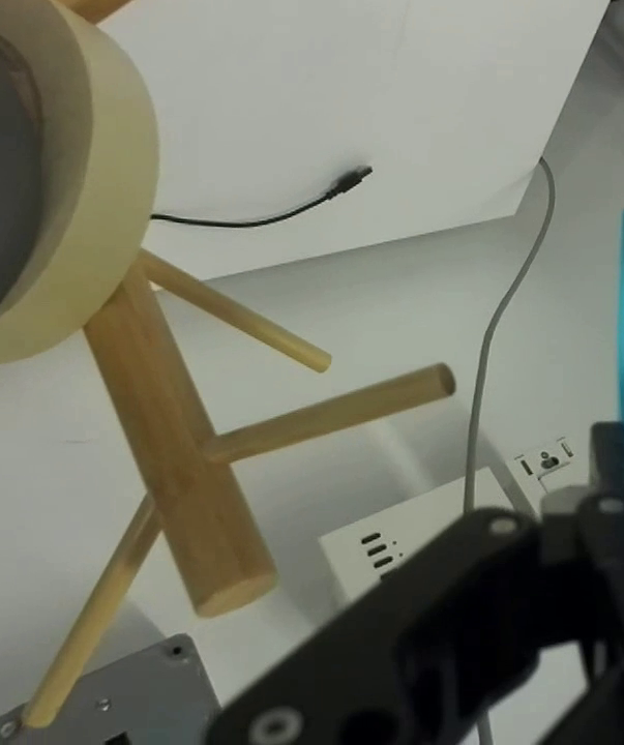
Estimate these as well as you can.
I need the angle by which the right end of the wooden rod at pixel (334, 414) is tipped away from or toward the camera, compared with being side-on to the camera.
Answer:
48° toward
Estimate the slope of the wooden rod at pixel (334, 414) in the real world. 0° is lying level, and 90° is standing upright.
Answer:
24°
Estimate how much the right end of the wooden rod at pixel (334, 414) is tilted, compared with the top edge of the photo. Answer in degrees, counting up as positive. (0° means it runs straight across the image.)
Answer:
18
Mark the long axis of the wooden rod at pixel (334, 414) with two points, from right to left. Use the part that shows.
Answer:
(453, 377) and (205, 456)
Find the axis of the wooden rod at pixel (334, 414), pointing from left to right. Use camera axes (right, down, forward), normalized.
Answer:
[0.64, -0.25, -0.73]
